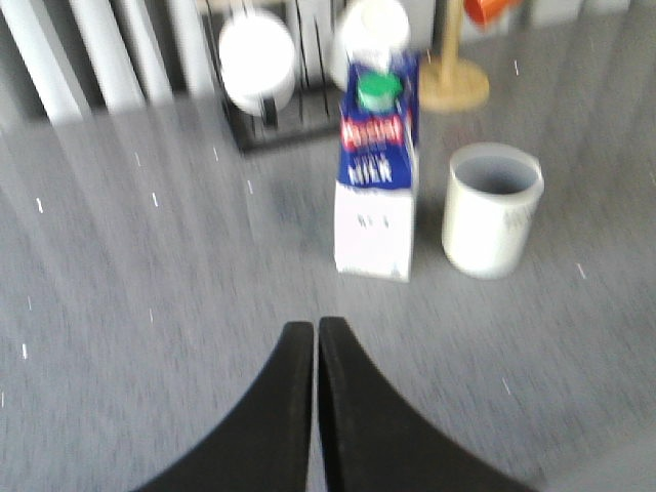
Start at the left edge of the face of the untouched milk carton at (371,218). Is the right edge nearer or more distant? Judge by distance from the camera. nearer
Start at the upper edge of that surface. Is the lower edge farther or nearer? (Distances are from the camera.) farther
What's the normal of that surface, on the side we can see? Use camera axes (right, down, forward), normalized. [-0.21, 0.67, -0.71]
